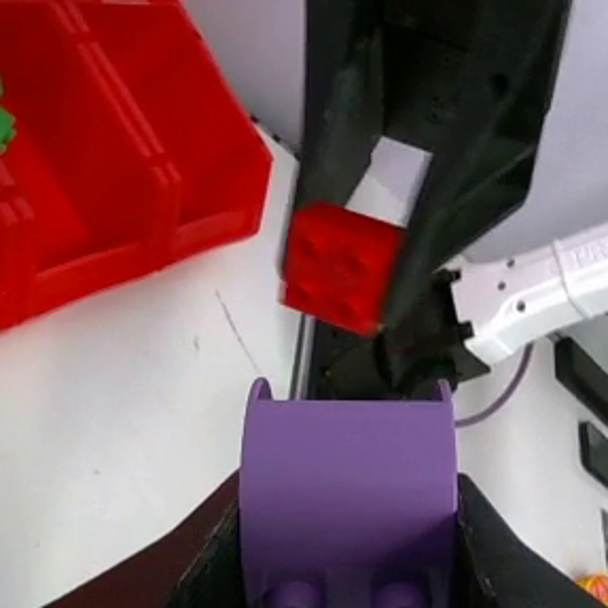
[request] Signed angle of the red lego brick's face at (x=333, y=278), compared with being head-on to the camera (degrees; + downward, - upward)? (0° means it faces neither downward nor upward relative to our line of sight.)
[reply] 25
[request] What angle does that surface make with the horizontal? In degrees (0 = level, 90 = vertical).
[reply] 88°.
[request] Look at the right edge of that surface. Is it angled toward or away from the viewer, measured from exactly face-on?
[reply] Toward the viewer.
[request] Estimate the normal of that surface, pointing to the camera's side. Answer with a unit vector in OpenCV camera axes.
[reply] x=-0.39, y=0.41, z=-0.82
